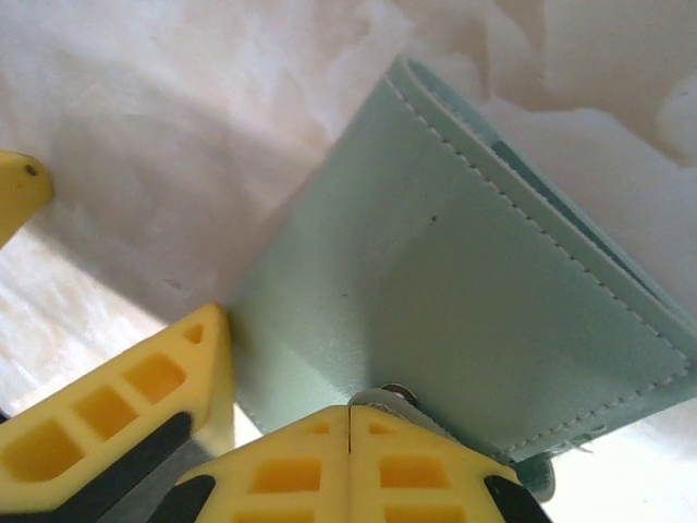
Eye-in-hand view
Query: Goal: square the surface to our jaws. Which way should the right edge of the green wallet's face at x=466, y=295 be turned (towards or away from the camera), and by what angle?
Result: turn it 25° away from the camera
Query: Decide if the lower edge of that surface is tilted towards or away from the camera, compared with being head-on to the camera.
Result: away from the camera
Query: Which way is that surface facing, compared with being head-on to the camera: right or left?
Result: left
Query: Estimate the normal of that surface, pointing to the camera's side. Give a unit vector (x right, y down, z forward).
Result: (-0.41, 0.27, -0.87)
